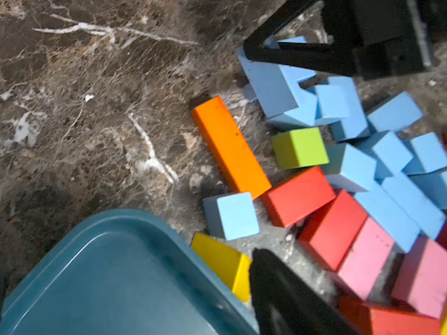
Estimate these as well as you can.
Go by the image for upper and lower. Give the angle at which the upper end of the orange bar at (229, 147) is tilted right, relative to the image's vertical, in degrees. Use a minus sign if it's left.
-29
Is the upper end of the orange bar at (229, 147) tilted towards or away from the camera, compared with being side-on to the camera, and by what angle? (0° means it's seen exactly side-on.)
3° towards the camera
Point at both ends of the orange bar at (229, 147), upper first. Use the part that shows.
(204, 102) and (256, 198)
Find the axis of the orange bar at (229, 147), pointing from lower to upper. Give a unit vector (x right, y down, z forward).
(-0.46, -0.88, -0.10)
